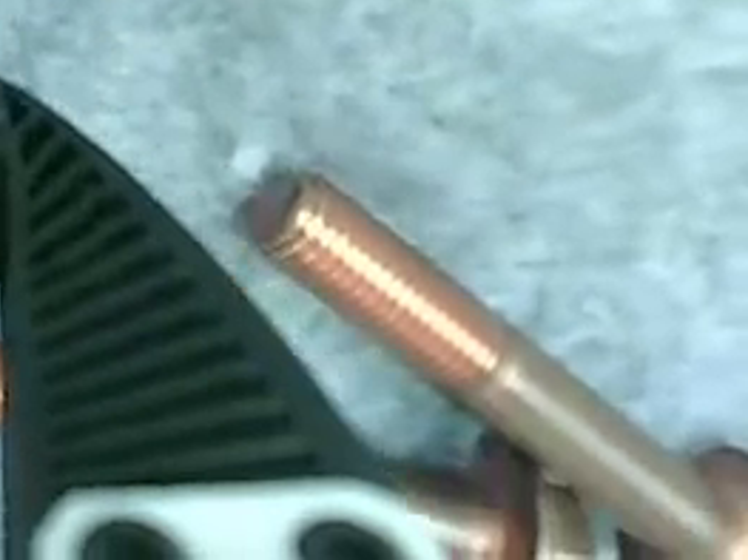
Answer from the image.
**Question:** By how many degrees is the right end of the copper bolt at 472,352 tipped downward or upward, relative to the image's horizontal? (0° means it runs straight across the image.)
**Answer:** Down by 38°.

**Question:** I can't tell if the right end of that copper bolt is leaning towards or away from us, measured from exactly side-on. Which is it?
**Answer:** Away.

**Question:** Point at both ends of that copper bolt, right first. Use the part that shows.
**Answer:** 720,546 and 259,186

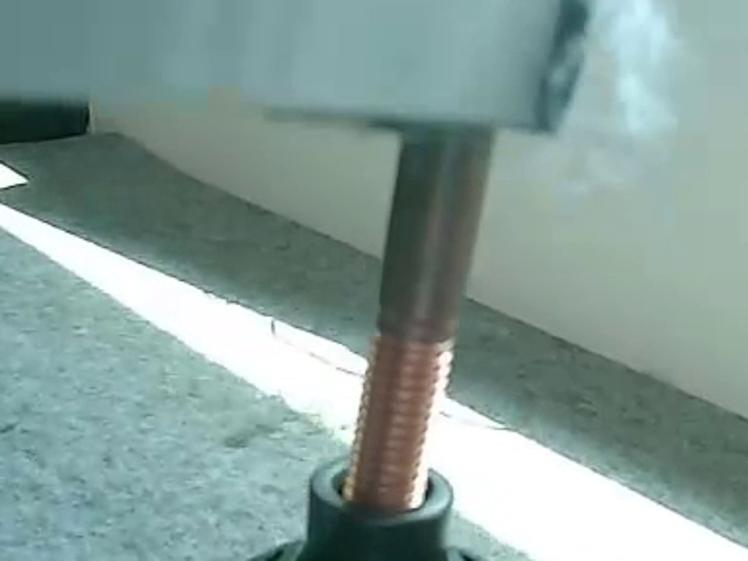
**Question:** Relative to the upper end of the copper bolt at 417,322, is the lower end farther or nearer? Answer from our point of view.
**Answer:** Farther.

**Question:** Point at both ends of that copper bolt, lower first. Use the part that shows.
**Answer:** 379,510 and 456,126

